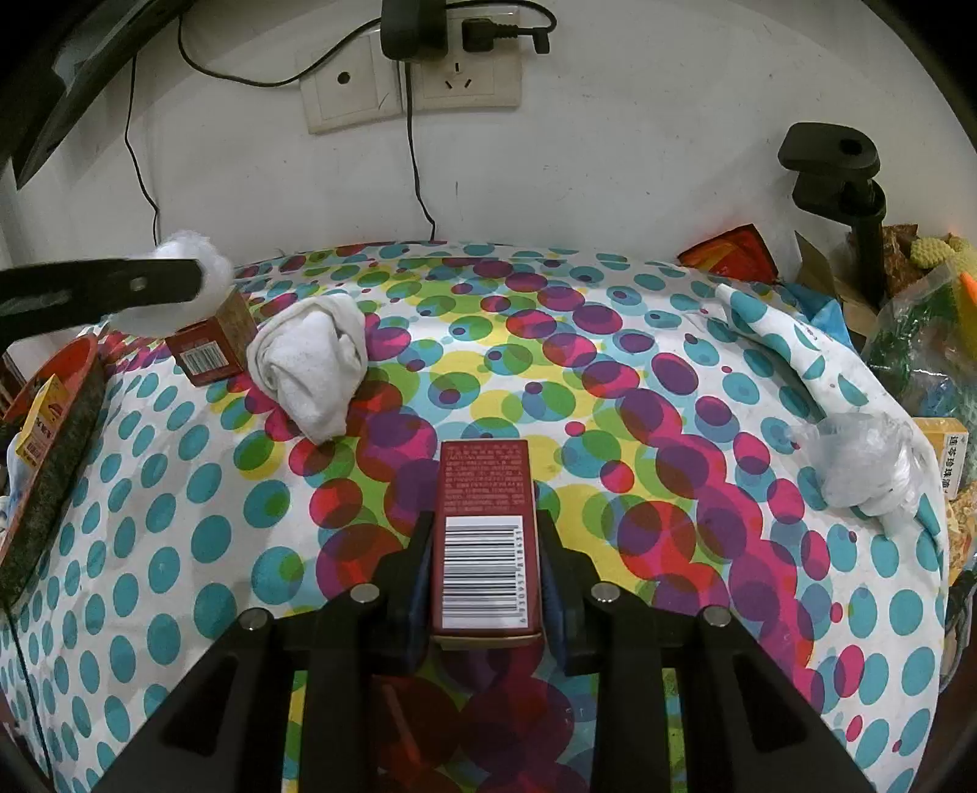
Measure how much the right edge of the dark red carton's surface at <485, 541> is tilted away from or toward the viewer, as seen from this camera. 1 deg toward the viewer
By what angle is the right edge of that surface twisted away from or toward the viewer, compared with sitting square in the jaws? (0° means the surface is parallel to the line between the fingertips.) 1 deg toward the viewer
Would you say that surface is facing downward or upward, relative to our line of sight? upward
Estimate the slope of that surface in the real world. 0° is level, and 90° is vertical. 2 deg
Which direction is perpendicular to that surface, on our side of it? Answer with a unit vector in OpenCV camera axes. (-0.01, -0.68, -0.73)
